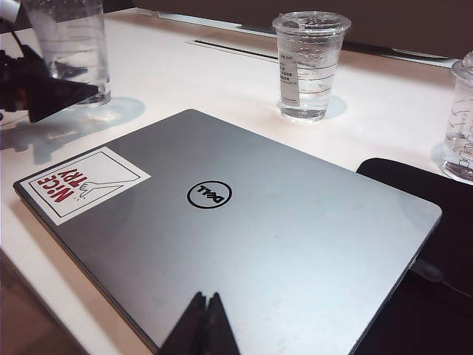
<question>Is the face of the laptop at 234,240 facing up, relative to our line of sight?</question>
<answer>yes</answer>
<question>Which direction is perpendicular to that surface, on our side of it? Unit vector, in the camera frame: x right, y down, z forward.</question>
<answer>[-0.04, -0.81, -0.59]</answer>
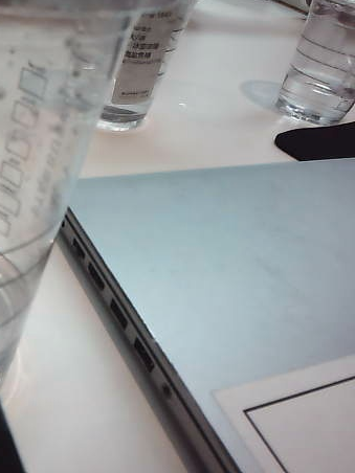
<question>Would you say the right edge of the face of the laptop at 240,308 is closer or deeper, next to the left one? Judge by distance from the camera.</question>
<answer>deeper</answer>
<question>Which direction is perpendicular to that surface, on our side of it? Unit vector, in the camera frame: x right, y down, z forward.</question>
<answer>[0.32, -0.76, -0.56]</answer>
